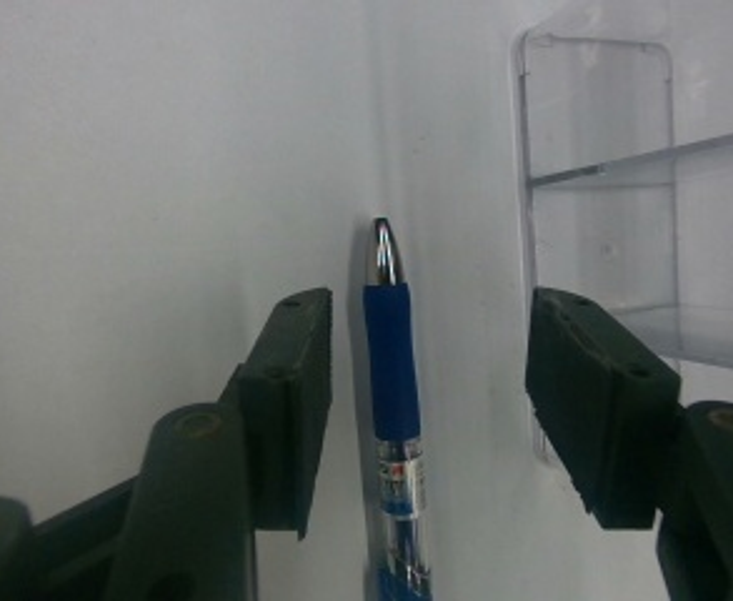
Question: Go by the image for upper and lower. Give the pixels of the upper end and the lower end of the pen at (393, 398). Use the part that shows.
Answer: (380, 218) and (408, 600)

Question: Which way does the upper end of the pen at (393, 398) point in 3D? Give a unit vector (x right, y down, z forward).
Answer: [-0.08, -0.99, -0.09]

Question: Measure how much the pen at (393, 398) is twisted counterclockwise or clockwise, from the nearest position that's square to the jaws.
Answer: 5° CCW

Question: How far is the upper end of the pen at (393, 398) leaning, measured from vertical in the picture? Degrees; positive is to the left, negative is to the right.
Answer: 4

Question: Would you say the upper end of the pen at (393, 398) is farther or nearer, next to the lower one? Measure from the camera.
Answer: Nearer

